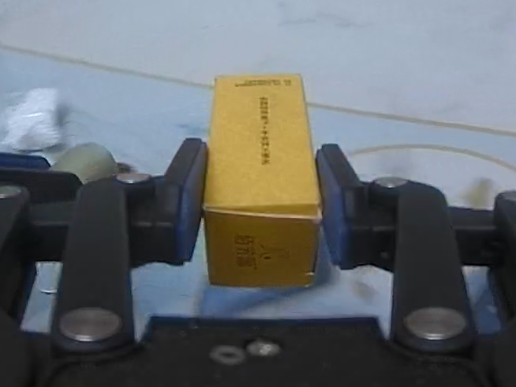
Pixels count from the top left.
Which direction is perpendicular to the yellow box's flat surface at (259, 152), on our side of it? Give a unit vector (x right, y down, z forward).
[-0.02, -0.74, -0.67]
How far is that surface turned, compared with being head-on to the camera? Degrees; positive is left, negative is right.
2
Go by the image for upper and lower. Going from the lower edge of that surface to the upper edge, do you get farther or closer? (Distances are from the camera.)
farther
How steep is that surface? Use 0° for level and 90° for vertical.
17°
